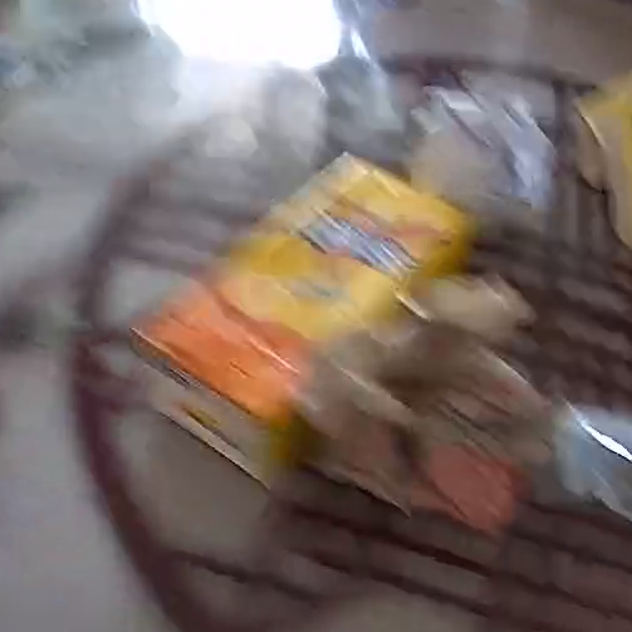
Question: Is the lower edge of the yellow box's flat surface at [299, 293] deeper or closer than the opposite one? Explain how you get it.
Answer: Normal (right, down, forward): [0.03, -0.68, -0.73]
Result: Closer

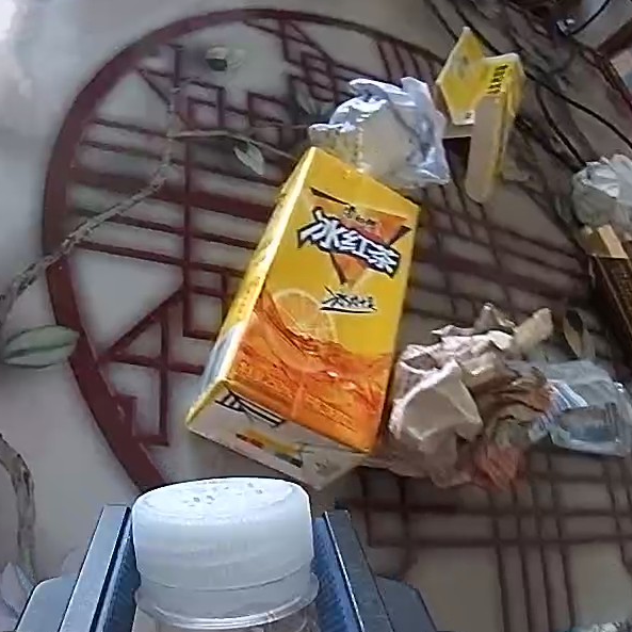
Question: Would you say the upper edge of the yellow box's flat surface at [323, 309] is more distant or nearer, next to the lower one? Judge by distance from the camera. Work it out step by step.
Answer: Normal (right, down, forward): [0.44, -0.51, -0.74]
Result: More distant

